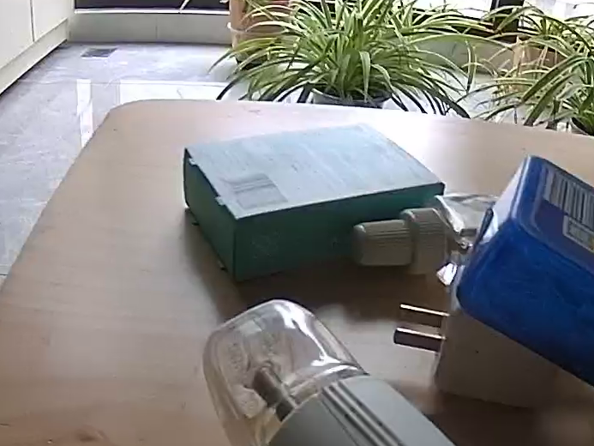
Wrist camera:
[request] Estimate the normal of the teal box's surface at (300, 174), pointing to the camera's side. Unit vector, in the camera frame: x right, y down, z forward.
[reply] x=0.06, y=-0.85, z=-0.53
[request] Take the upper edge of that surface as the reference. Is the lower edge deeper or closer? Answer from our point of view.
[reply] closer
